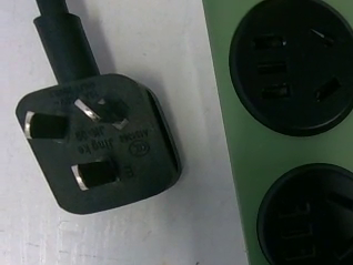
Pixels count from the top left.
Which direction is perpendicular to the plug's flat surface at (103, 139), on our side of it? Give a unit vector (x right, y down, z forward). [-0.12, -0.01, -0.99]
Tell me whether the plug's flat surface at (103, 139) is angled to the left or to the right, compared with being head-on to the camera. Left
